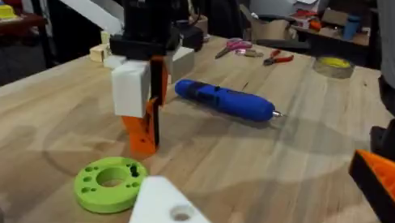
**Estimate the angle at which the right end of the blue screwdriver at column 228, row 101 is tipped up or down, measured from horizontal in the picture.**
down by 16 degrees

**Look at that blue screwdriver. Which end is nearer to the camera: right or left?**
right

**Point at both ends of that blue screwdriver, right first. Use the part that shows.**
column 281, row 116 and column 175, row 85

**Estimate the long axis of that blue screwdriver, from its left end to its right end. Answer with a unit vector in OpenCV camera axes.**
(0.85, 0.27, -0.45)

